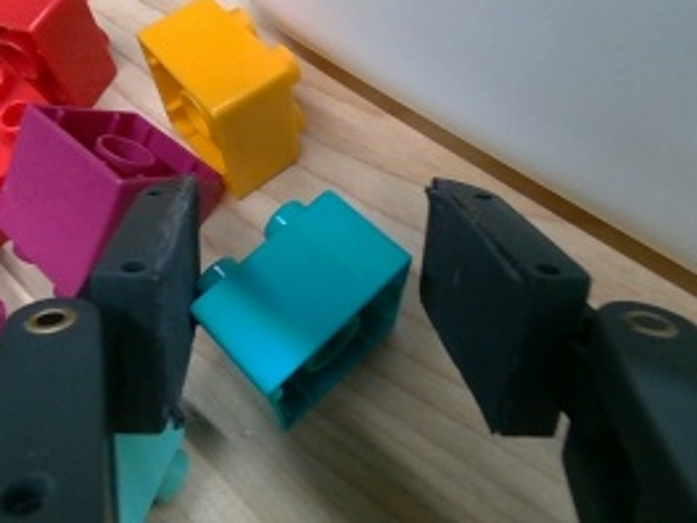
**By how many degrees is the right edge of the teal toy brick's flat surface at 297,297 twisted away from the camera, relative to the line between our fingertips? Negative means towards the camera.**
-7

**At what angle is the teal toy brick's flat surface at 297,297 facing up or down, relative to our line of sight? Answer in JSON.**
{"direction": "up", "degrees": 25}

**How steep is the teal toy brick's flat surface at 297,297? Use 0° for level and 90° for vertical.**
3°.

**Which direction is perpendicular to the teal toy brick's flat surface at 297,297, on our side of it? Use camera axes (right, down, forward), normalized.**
(0.01, -0.47, -0.88)

